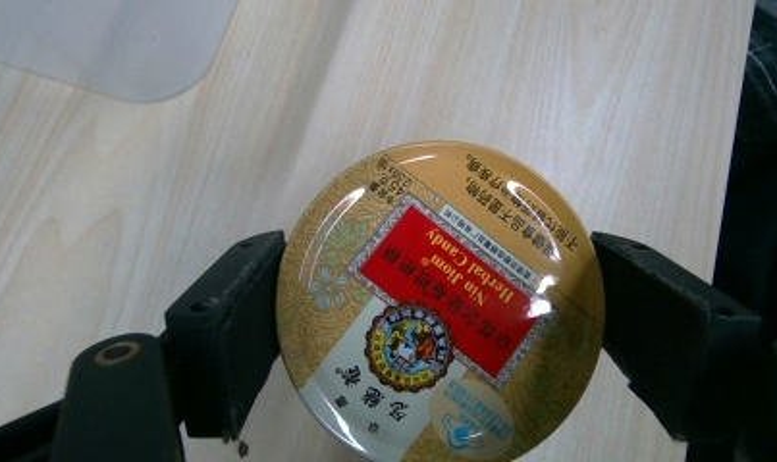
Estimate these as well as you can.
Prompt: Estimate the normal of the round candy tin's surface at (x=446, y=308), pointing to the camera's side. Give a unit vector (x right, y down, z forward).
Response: (0.02, -0.07, -1.00)

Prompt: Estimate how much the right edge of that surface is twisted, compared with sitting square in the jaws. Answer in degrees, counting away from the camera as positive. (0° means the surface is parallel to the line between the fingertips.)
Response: 2

